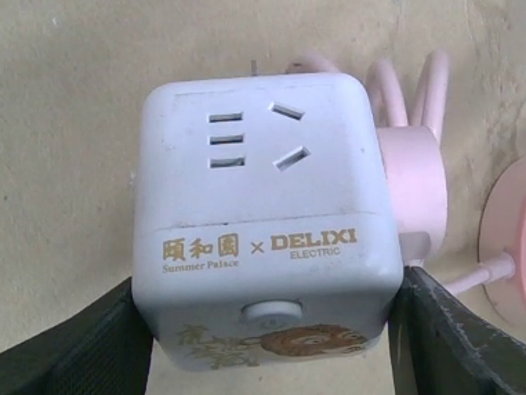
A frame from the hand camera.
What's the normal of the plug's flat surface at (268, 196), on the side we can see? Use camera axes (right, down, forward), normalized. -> [-0.05, -0.48, -0.87]
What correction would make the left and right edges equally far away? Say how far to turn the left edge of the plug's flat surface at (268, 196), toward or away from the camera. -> turn it toward the camera by 2 degrees
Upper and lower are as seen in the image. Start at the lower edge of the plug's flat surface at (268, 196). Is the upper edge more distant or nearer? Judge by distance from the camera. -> more distant
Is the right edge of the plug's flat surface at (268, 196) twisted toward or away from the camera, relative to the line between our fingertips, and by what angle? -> away from the camera by 1 degree
